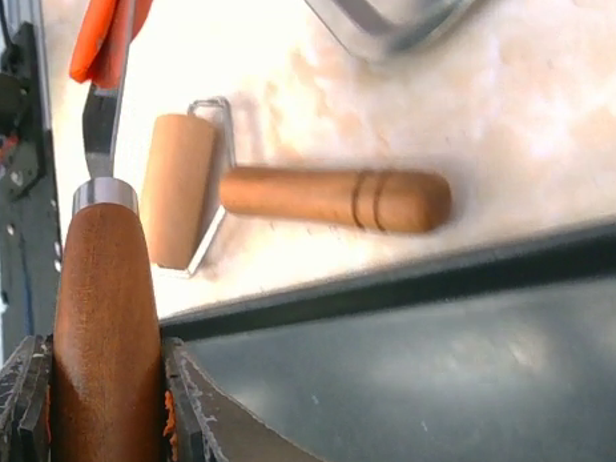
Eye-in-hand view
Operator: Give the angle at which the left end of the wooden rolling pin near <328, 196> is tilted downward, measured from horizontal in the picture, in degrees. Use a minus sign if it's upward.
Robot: -4
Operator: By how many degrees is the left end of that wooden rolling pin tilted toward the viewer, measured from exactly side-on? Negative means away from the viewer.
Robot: -36
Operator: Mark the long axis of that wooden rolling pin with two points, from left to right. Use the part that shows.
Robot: <218, 188> and <451, 206>
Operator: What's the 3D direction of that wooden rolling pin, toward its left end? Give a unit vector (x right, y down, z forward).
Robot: (-0.80, -0.12, 0.59)
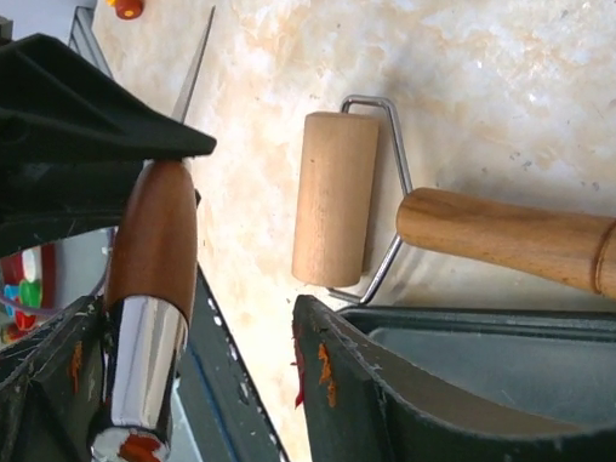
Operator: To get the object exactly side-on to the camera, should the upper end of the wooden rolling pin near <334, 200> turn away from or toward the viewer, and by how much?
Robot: turn it 10° away from the viewer
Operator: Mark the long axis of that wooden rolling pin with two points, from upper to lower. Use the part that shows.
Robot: <344, 112> and <325, 287>
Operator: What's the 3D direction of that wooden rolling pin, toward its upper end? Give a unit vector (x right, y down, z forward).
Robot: (0.09, -0.97, -0.22)
